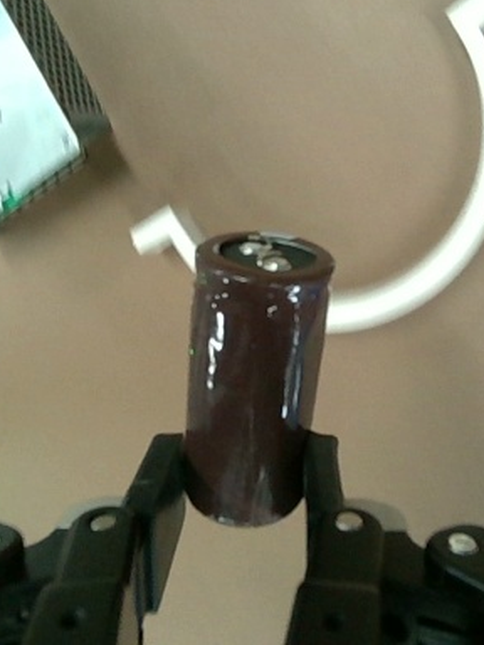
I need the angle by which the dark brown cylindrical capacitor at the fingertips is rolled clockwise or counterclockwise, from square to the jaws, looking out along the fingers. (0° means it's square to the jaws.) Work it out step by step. Ends: lower (237, 525); upper (271, 235)
Axis, upper to lower (right, down, forward): x=-0.10, y=0.96, z=0.27
Fingers: x=0.06, y=-0.20, z=0.98
Result: 8° clockwise
